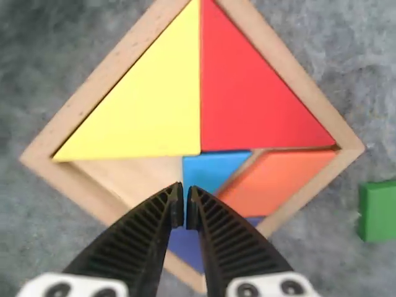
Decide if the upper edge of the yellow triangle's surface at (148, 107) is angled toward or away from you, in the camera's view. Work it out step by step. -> Normal (right, down, forward): [0.09, 0.29, -0.95]
Result: Toward me.
